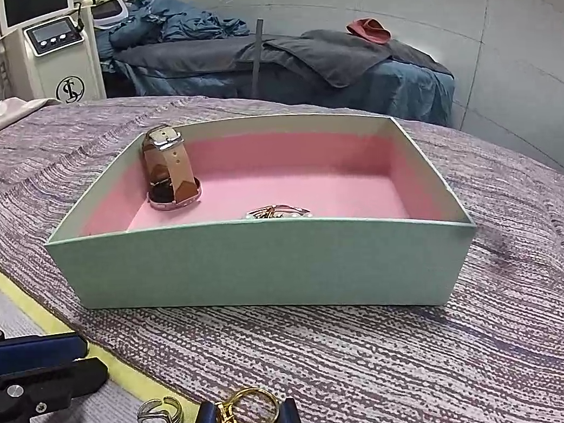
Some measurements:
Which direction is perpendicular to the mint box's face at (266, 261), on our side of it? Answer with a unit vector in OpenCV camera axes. x=-0.02, y=0.53, z=-0.85
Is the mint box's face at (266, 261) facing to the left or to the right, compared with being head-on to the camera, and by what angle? Left by 4 degrees.
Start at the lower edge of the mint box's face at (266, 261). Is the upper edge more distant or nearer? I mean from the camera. Nearer.
